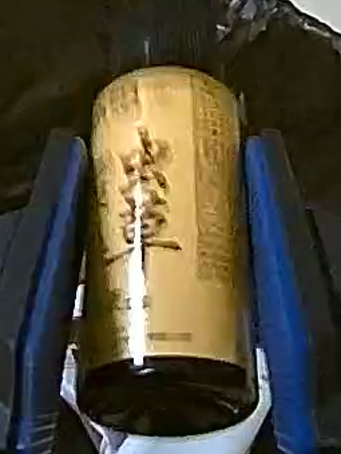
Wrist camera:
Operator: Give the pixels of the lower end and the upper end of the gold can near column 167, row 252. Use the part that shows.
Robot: column 169, row 434 and column 165, row 68
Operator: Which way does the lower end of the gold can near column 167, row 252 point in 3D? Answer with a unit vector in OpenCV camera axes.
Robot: (0.01, 0.93, -0.36)
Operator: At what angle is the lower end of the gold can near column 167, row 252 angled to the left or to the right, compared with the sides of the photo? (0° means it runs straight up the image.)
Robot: 1 degree right
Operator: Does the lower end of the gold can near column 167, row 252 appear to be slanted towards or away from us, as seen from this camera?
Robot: Towards
